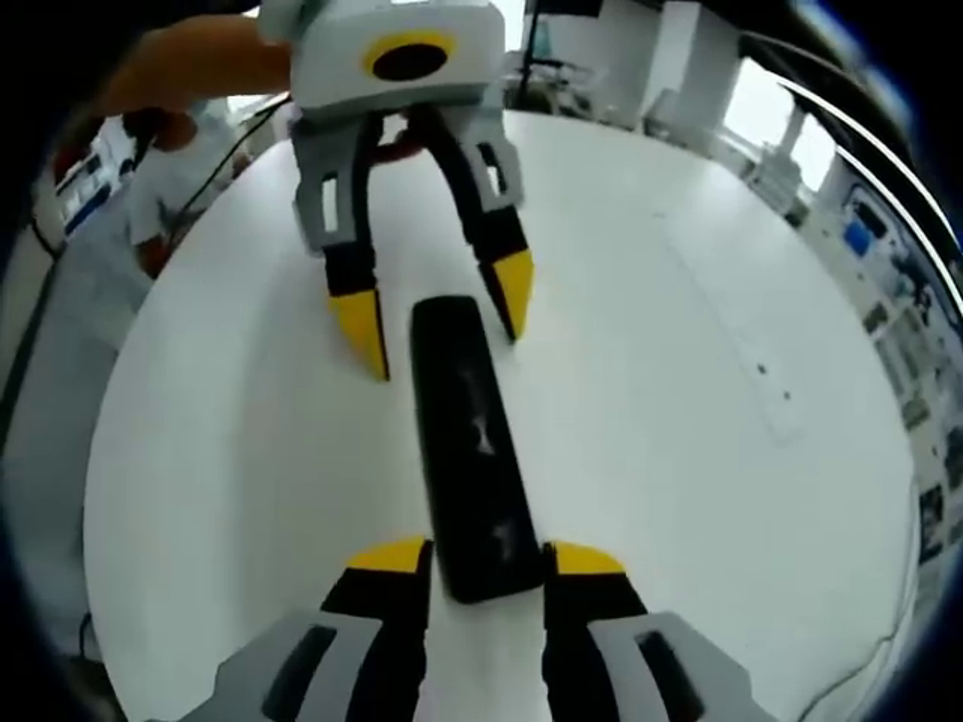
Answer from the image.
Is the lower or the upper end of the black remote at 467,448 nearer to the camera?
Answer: the lower end
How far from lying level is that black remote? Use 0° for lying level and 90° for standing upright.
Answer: 0°
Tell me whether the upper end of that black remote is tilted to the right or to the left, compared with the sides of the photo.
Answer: to the left
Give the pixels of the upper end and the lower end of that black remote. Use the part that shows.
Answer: 440,296 and 499,598
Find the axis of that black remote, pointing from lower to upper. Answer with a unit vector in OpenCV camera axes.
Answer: x=-0.19, y=-0.82, z=0.54
